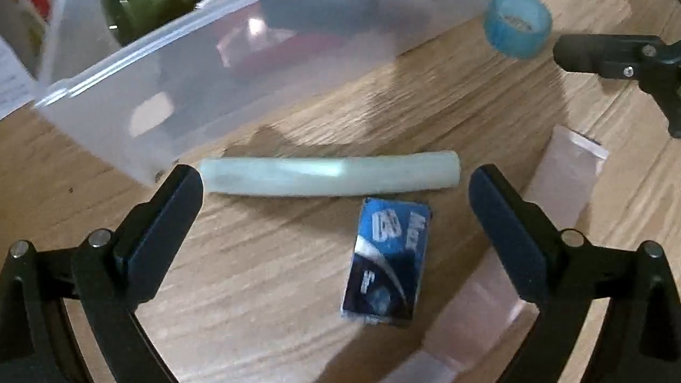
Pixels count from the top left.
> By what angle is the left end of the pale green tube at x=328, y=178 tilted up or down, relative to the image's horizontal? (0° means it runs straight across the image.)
Down by 2°.
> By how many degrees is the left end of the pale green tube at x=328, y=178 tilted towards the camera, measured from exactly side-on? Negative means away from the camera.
-6
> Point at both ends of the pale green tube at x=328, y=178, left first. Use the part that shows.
x=196, y=177 and x=460, y=168
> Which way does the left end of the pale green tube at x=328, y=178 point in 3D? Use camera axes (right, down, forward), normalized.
(-1.00, 0.04, 0.06)
